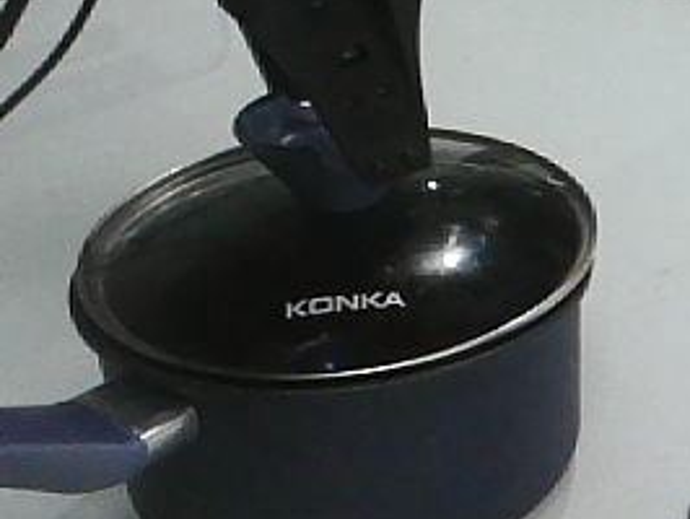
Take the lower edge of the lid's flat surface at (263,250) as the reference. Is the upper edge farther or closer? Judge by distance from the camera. Farther
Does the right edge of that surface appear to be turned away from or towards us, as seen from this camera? Towards
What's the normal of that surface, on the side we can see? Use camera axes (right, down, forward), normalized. (-0.14, -0.83, -0.54)
